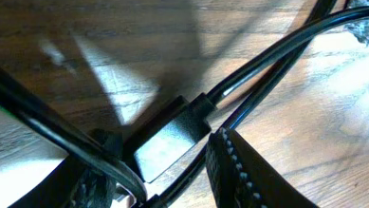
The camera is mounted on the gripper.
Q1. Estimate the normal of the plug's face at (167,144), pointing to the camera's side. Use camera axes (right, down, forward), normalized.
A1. x=0.37, y=0.48, z=-0.79

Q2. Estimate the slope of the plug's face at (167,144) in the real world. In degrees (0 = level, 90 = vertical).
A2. 12 degrees

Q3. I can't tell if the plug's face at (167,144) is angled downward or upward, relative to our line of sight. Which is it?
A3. downward

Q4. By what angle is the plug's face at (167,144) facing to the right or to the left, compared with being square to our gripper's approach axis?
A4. to the right by 19 degrees

